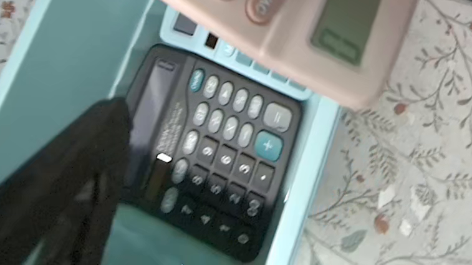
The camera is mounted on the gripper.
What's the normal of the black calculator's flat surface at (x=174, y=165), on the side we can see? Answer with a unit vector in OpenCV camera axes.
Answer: [-0.28, 0.21, -0.94]
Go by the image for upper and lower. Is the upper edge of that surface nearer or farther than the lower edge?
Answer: nearer
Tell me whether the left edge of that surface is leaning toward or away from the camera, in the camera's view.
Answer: away
